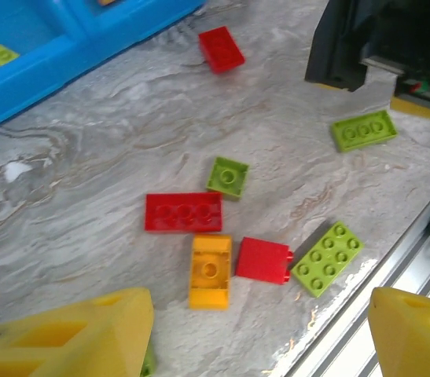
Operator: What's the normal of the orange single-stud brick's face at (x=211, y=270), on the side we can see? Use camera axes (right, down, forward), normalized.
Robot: [-0.10, -0.29, -0.95]
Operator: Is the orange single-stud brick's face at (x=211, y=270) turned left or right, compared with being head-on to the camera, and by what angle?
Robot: 6° left
